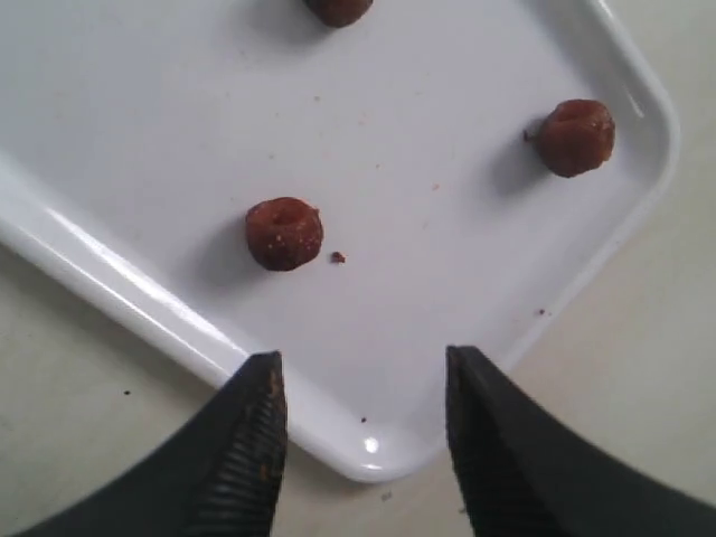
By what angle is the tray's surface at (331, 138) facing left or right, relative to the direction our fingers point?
17° right
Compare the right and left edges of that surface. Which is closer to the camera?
Left
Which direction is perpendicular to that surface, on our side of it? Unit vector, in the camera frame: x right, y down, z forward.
(0.30, 0.27, -0.92)
